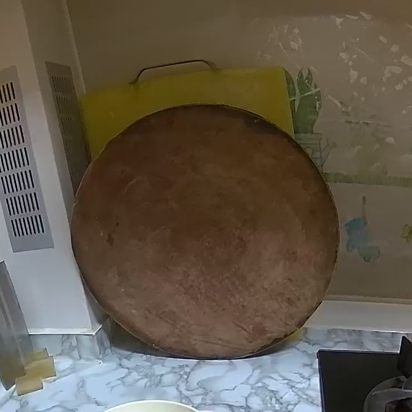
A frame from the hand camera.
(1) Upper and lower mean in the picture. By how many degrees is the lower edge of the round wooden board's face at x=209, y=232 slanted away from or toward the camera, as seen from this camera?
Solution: 15 degrees away
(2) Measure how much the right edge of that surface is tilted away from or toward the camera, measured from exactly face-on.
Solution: 5 degrees toward
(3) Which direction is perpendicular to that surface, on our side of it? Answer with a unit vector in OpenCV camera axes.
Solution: [-0.08, 0.21, -0.97]
